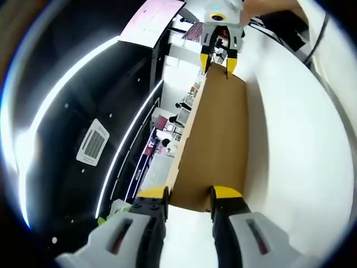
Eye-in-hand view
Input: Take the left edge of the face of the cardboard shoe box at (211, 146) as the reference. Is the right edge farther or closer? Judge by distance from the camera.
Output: farther
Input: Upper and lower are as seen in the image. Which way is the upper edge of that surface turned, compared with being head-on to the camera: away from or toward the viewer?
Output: away
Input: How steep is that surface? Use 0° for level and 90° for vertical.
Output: 88 deg
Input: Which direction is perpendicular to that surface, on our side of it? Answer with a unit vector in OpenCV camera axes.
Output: x=0.25, y=-0.39, z=-0.89
